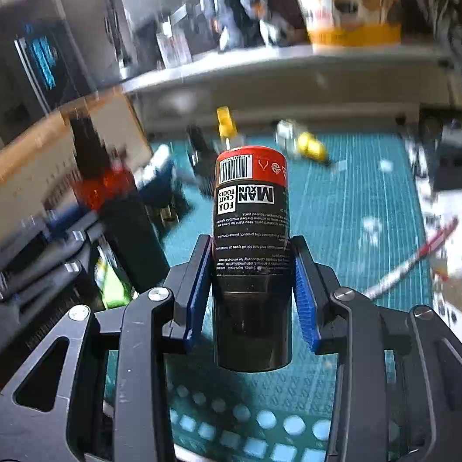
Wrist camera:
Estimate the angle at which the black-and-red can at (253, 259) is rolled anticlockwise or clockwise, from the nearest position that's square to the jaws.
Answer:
anticlockwise by 3 degrees
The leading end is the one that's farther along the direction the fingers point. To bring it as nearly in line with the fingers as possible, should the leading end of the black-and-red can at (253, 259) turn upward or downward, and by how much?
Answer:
turn it down by 56 degrees
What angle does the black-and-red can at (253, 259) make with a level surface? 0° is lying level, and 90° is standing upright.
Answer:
35 degrees
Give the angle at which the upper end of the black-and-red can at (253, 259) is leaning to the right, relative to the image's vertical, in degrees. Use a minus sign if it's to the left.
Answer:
-2
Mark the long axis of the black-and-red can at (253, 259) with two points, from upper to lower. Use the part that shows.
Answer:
(248, 146) and (257, 371)
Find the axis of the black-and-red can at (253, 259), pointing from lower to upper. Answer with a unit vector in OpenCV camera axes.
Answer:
(-0.02, -0.99, 0.14)
